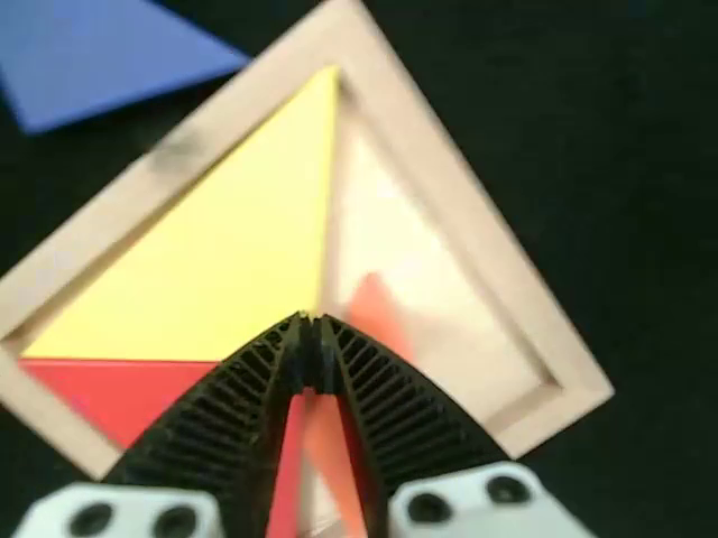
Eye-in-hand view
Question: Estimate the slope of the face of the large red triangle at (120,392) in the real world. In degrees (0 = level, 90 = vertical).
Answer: 1°.

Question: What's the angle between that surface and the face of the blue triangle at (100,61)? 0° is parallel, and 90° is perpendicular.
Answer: 5°.

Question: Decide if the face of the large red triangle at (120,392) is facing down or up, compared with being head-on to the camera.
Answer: Down.

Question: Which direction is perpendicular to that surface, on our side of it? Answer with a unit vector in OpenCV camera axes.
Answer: x=0.09, y=0.33, z=-0.94

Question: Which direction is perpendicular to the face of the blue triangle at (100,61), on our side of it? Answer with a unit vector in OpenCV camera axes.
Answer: x=0.11, y=0.25, z=-0.96

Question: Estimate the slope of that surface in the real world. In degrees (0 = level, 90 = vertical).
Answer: 5°.

